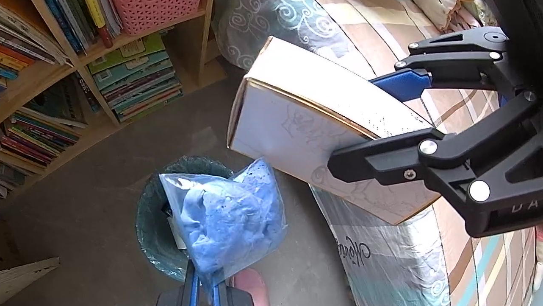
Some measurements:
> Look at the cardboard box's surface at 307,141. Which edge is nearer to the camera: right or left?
the right edge
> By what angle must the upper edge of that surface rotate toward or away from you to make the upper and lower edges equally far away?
turn it away from me by 46 deg
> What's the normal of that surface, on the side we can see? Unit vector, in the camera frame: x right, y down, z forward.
[-0.19, 0.75, -0.64]
